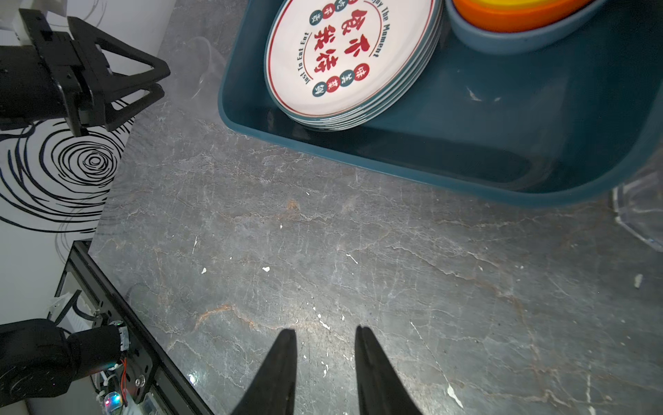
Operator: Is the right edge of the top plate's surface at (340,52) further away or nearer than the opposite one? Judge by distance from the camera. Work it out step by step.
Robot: Normal (right, down, forward): x=-0.44, y=-0.17, z=-0.88
Result: Nearer.
